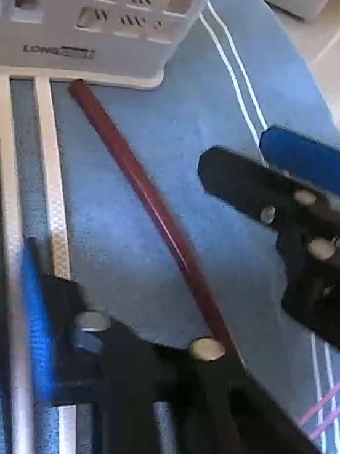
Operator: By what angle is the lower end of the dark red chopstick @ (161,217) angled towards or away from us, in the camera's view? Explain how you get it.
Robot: Ends: lower (233,357); upper (74,82)
Axis, upper to lower (right, down, forward): (0.52, 0.86, 0.00)
Result: 3° towards.
